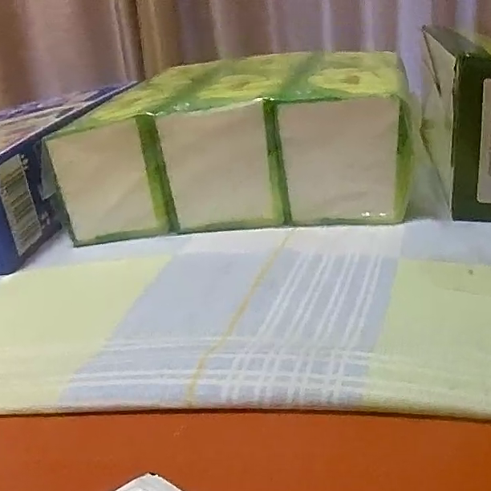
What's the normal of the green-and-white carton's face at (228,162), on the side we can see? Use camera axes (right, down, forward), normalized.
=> x=-0.19, y=0.43, z=-0.88
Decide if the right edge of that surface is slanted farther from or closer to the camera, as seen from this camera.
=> closer to the camera
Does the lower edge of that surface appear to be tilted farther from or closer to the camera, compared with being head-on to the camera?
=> farther from the camera
